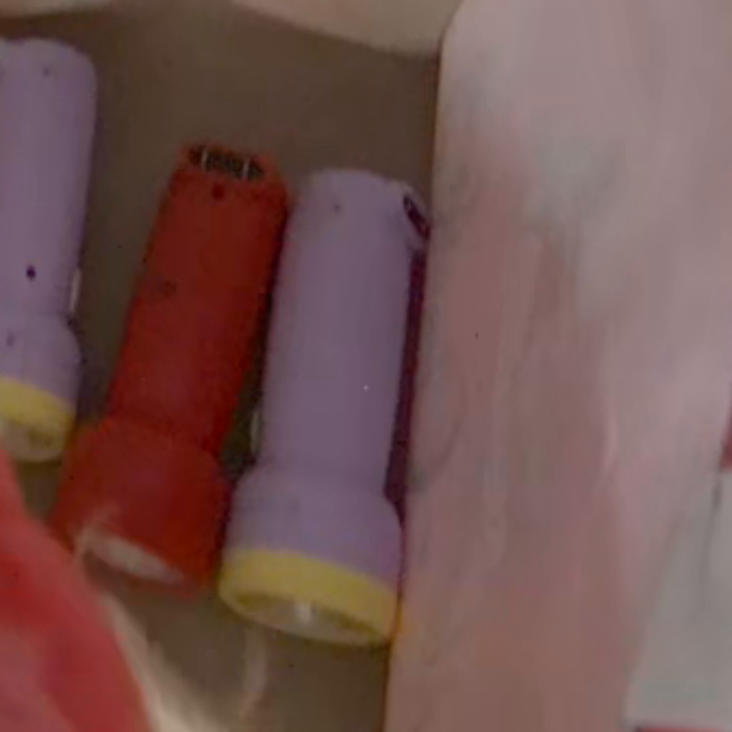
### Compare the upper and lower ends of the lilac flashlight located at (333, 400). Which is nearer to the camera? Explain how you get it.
Ends: lower (302, 636); upper (362, 173)
Axis, upper to lower (right, down, forward): [-0.14, 0.92, -0.36]
Result: the lower end

